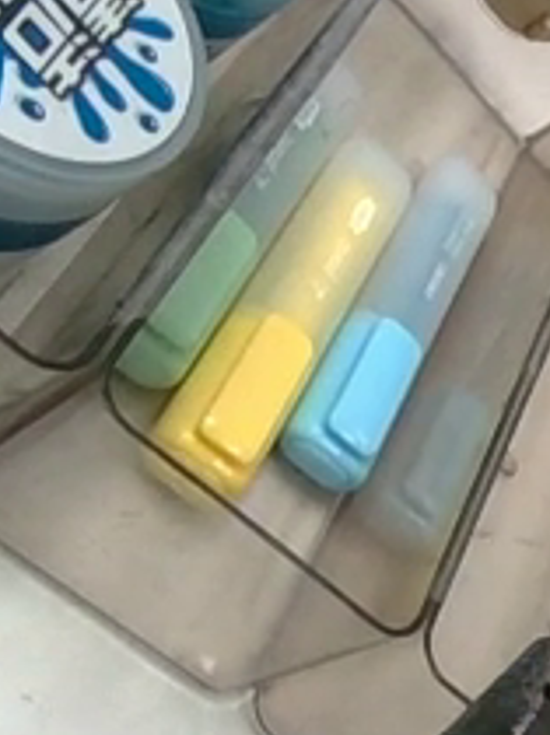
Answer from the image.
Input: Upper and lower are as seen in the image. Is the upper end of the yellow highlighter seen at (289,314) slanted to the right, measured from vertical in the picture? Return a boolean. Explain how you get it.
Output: Ends: upper (385,150); lower (192,479)
Result: True
